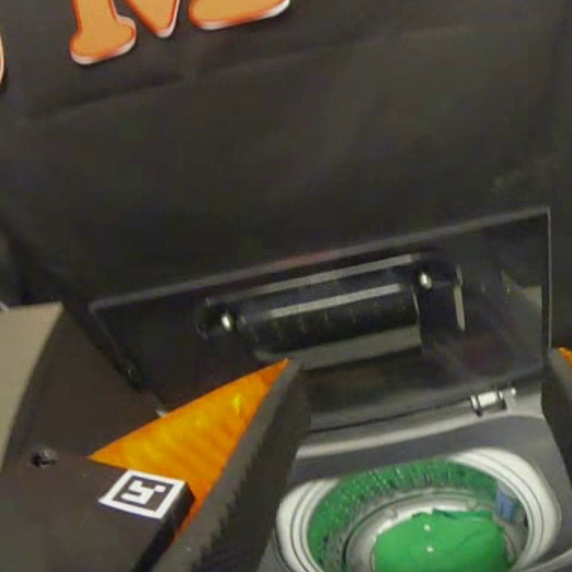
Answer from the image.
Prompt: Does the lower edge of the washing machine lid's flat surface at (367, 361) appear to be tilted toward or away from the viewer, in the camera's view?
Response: Away.

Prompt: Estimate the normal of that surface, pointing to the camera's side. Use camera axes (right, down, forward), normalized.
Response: (-0.02, 0.59, -0.81)

